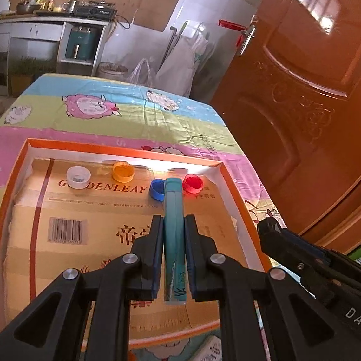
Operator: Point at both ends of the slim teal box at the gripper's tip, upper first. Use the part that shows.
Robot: column 171, row 177 and column 176, row 302
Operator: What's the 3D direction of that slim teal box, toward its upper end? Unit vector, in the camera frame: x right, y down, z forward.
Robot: [-0.06, -0.82, 0.57]
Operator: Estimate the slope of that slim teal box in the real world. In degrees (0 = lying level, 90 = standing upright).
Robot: 10 deg.
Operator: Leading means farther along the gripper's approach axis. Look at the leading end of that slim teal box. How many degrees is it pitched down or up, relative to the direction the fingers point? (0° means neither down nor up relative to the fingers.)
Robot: Up by 37 deg.
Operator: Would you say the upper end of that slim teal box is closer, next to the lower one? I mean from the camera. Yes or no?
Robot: No.
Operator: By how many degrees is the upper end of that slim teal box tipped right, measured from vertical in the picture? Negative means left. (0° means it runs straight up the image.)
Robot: -2
